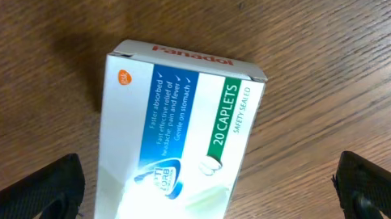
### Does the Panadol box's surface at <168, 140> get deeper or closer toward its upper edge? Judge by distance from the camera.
closer

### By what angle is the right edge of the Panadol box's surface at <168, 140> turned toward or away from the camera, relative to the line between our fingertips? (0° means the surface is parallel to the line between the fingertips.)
away from the camera by 4°

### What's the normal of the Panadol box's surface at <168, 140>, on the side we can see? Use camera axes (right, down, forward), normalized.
[0.00, 0.43, -0.90]

